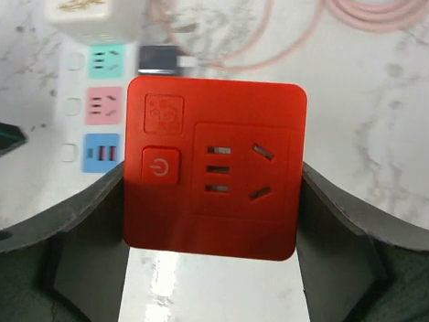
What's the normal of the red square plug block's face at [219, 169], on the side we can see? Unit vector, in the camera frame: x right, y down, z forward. (-0.08, 0.21, -0.98)
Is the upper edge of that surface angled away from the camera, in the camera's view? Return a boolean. false
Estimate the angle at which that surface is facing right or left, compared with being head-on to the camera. left by 4°
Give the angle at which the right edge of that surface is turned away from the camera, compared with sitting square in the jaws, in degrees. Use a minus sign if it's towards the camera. -4
